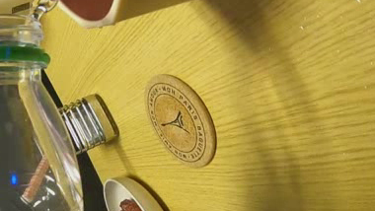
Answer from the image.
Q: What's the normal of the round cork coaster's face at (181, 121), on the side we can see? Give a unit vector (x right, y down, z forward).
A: (-0.76, 0.32, -0.57)
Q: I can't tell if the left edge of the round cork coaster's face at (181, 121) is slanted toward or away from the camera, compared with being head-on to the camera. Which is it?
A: away from the camera
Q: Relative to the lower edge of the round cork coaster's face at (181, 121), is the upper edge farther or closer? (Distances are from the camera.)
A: closer
